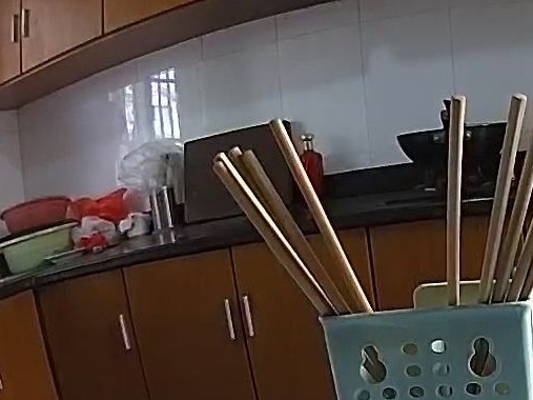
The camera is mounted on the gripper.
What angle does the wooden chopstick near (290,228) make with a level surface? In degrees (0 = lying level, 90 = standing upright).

63°

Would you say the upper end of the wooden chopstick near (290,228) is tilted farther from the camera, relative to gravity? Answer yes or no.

no

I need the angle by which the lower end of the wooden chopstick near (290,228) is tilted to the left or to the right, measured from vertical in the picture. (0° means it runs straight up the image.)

33° to the right

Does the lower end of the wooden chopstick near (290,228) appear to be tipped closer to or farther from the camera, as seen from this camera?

farther from the camera

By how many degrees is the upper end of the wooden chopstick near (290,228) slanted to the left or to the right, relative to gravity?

25° to the left

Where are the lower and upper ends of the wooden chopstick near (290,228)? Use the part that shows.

(344,312) and (237,145)

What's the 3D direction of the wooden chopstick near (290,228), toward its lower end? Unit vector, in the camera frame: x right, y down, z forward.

x=0.54, y=0.82, z=0.18

